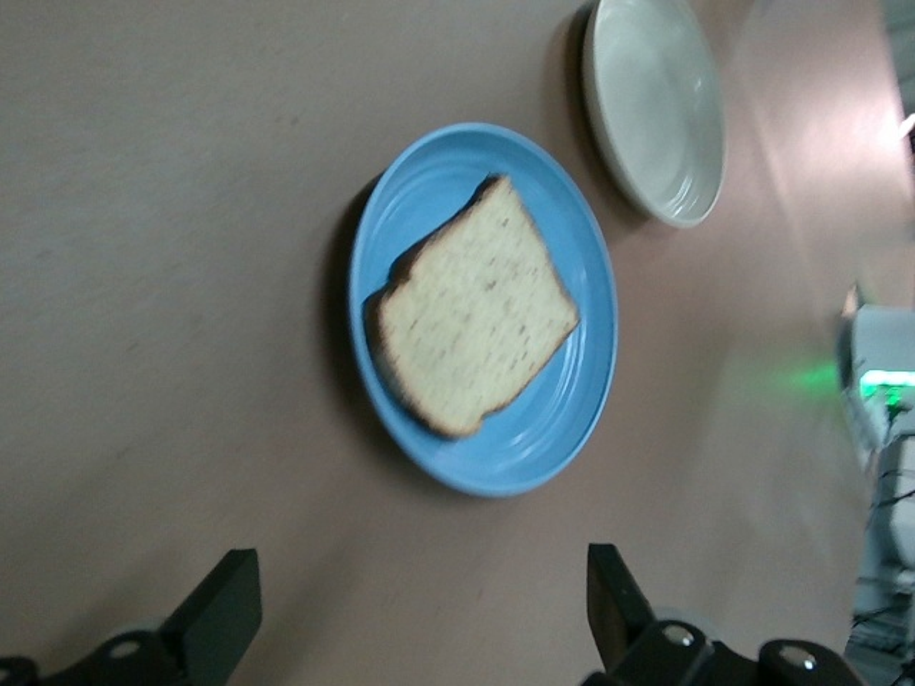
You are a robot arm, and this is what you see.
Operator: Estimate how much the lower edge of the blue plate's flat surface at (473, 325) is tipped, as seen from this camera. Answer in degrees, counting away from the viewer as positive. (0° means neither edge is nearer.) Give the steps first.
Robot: Normal (right, down, forward): (0.62, -0.03, -0.78)
Result: -4
